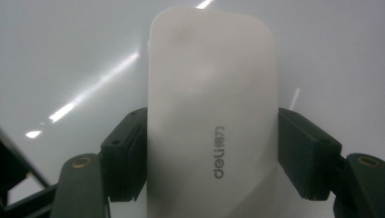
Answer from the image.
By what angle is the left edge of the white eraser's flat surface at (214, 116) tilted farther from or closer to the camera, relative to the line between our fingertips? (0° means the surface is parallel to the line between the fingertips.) closer by 8 degrees
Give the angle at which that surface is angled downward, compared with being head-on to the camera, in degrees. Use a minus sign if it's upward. -4
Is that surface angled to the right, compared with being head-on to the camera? yes
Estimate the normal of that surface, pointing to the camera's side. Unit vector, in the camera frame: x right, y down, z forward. [0.14, -0.10, -0.98]
